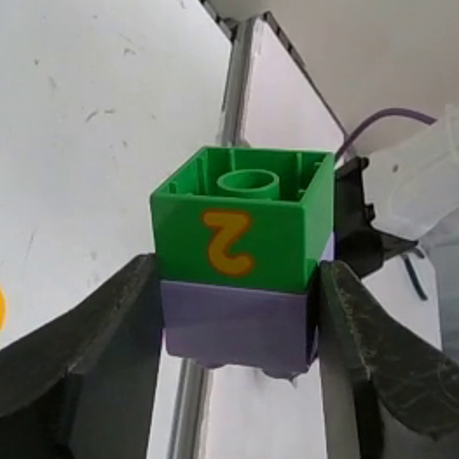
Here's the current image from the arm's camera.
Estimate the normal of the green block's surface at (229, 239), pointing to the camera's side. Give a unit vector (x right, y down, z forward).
[-0.26, 0.43, -0.86]
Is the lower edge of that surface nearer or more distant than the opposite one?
More distant.
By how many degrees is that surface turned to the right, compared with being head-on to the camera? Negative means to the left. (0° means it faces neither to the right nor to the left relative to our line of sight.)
-17
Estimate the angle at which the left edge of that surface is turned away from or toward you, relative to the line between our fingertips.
Away by 12°.
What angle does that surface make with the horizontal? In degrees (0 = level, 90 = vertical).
84°.
